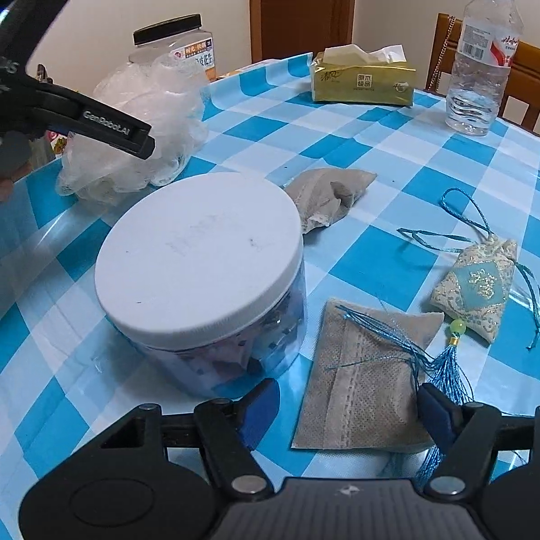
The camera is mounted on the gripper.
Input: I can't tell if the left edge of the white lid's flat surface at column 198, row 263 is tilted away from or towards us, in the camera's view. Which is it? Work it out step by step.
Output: Normal (right, down, forward): [-0.12, -0.64, -0.76]
Result: away from us
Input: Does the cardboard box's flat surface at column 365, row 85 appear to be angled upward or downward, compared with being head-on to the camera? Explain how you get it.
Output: Normal (right, down, forward): [-0.10, 0.66, -0.74]
Result: downward
